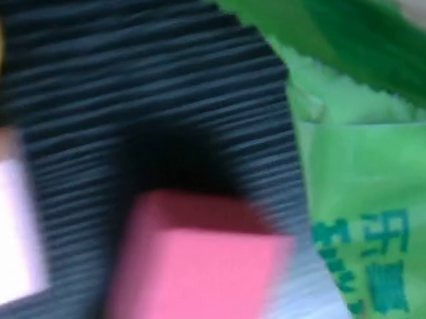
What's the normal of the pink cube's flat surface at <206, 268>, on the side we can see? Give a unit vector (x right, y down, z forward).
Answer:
(0.24, 0.38, -0.89)
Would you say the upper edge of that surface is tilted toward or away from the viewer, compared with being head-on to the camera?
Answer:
Toward
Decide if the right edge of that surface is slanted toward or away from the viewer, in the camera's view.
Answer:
Away
